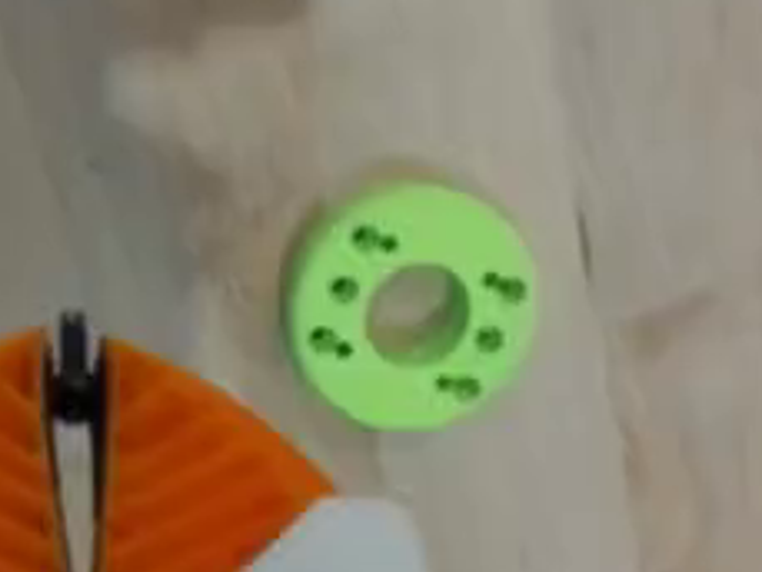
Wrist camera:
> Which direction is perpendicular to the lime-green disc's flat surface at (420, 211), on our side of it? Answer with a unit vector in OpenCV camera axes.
x=0.33, y=0.25, z=-0.91
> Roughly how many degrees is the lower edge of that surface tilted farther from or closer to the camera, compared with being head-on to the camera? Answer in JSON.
{"direction": "farther", "degrees": 12}
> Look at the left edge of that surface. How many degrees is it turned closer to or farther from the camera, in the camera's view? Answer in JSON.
{"direction": "closer", "degrees": 21}
